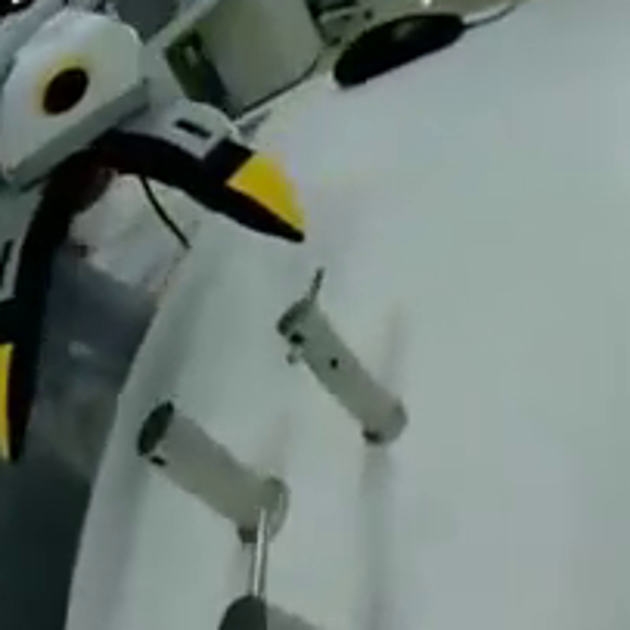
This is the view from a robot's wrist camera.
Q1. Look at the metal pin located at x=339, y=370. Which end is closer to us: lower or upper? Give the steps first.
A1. Ends: upper x=284, y=302; lower x=397, y=437
Axis, lower to upper (right, down, forward): [-0.59, -0.69, -0.42]
Result: Upper

